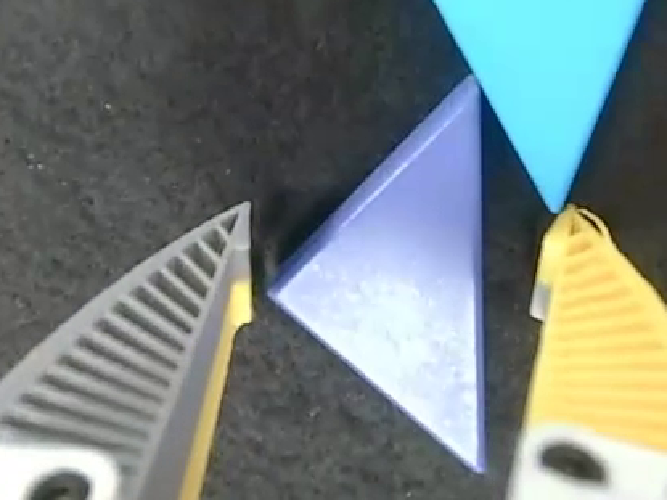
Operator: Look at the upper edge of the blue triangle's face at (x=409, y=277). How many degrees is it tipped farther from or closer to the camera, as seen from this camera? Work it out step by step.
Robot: Normal (right, down, forward): [-0.10, 0.40, -0.91]
Result: 26° closer
